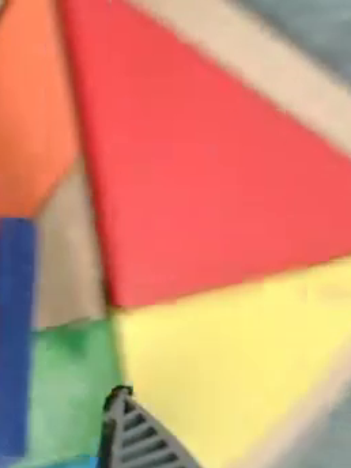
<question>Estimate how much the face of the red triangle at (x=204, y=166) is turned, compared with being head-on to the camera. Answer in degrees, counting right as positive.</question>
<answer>25</answer>
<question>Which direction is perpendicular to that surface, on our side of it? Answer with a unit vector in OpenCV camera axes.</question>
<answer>[0.39, 0.21, -0.90]</answer>
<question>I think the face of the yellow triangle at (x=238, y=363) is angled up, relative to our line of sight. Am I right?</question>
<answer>No</answer>
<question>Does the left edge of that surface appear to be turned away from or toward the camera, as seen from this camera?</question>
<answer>Toward</answer>
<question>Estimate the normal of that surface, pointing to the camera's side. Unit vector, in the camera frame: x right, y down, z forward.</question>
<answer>[0.39, 0.25, -0.89]</answer>
